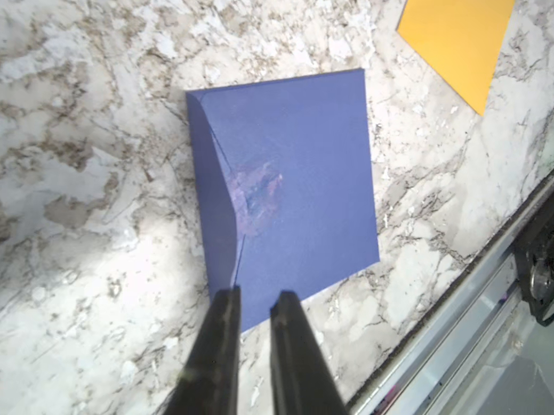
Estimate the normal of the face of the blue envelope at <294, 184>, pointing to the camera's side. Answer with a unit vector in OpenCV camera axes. [0.57, 0.21, -0.80]
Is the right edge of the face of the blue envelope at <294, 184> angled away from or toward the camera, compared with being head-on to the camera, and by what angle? away by 38 deg
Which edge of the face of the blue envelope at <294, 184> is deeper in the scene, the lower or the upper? lower
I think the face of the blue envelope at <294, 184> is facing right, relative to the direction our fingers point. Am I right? yep
